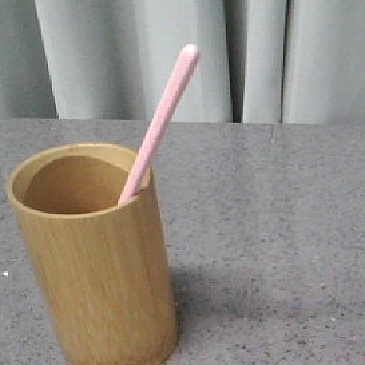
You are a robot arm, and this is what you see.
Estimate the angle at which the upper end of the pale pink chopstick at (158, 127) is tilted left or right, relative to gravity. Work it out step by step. Ends: upper (195, 45); lower (122, 205)
Axis, lower to upper (right, down, forward): (0.36, -0.66, -0.66)
Up: (-0.09, -0.85, -0.51)
Result: Right by 26°.
